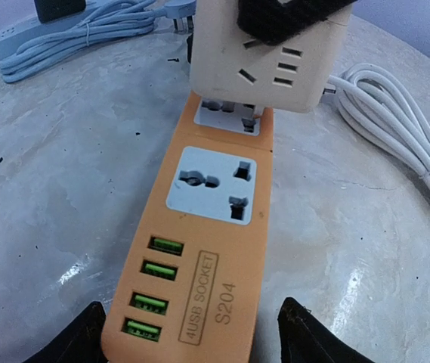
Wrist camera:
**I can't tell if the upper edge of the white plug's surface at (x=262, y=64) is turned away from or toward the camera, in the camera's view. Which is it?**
Toward the camera.

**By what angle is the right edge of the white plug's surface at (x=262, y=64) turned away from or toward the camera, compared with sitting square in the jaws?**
Toward the camera by 6 degrees.

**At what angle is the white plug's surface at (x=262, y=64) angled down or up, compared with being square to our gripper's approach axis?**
Down by 23 degrees.

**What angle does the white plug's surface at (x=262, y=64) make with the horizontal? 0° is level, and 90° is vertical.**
85 degrees.

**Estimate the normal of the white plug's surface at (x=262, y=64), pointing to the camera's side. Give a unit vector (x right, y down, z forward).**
x=-0.02, y=0.76, z=-0.66

